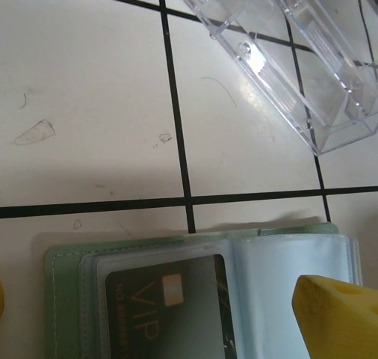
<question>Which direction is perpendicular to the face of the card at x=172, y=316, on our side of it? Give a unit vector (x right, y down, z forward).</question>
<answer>(0.58, -0.18, -0.79)</answer>
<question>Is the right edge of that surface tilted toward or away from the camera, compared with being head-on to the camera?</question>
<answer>Away from the camera.</answer>
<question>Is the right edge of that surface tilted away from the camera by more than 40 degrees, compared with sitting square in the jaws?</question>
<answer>No.</answer>
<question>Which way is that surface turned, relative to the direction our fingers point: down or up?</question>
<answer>Up.</answer>
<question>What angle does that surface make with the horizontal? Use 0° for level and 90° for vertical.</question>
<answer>2 degrees.</answer>
